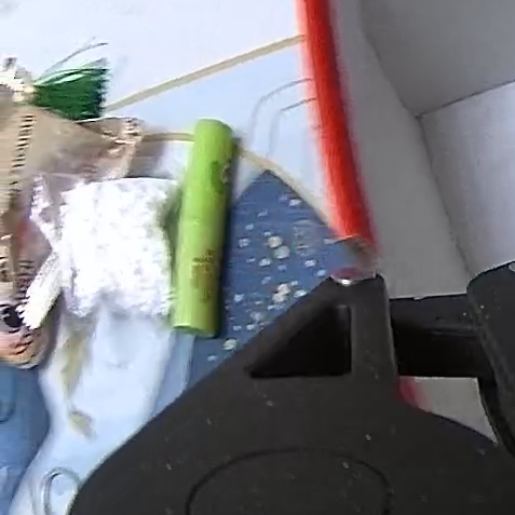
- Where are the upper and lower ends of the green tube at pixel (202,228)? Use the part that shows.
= (216,120) and (196,336)
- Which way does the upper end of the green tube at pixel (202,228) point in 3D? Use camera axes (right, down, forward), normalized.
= [0.11, -0.95, 0.29]
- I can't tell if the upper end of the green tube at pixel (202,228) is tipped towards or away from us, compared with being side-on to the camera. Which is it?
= away from us
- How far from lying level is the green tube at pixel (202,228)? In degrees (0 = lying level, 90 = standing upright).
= 1°
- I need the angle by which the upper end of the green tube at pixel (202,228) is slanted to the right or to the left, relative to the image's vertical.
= 5° to the right
